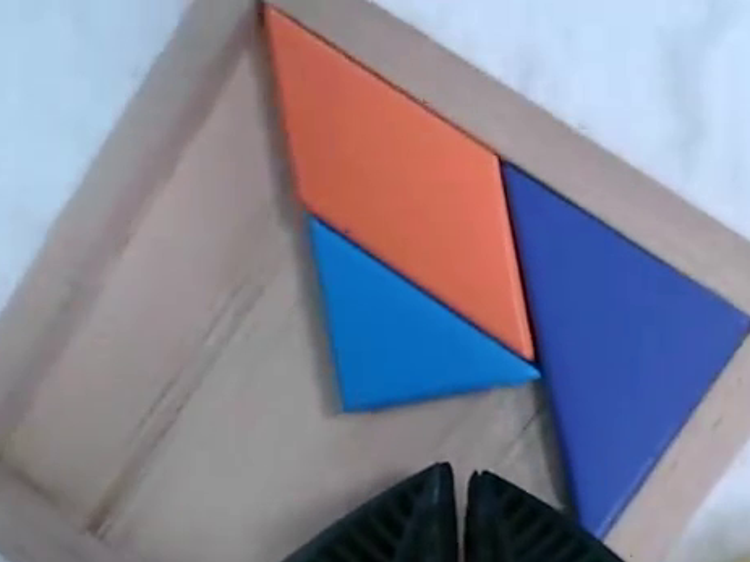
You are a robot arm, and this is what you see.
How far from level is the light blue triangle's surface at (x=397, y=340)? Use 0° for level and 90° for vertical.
1°
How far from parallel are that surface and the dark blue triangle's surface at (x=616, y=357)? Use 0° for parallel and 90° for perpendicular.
1°
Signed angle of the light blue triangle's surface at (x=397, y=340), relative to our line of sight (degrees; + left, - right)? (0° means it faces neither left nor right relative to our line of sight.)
14
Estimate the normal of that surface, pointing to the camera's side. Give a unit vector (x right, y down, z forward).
[-0.27, -0.08, -0.96]
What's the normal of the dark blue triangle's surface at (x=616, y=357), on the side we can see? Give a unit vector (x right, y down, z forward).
[-0.25, -0.10, -0.96]
